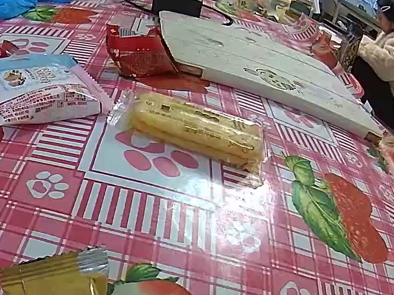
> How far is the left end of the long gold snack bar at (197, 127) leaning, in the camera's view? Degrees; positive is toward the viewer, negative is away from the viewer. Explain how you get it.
Ends: left (129, 106); right (264, 154)
Axis, right to left (right, down, forward): [-0.95, -0.32, -0.06]
Result: 3
